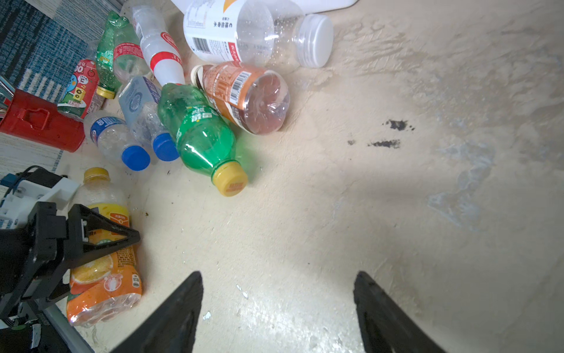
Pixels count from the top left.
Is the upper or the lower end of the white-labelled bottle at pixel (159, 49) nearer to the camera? lower
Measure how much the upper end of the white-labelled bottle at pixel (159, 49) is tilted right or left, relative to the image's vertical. 23 deg left
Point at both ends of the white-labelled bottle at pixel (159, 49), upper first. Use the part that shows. (140, 5) and (175, 86)
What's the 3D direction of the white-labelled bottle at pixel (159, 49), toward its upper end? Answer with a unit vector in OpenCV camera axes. x=-0.48, y=-0.85, z=0.23
